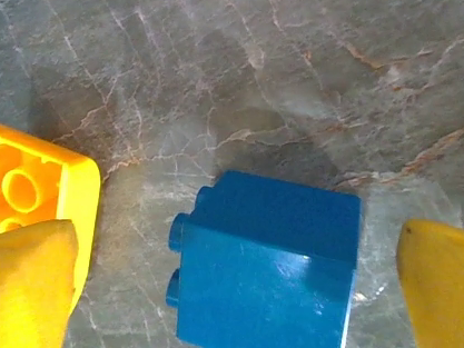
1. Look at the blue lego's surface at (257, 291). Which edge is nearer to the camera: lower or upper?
The upper edge
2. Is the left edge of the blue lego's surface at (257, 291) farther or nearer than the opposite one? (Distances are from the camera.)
Farther
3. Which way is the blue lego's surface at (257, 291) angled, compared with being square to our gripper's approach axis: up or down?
Up
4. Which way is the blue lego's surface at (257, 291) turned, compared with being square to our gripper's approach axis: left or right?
Left
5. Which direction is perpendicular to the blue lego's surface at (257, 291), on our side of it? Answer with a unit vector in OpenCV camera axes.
x=-0.31, y=0.39, z=-0.86
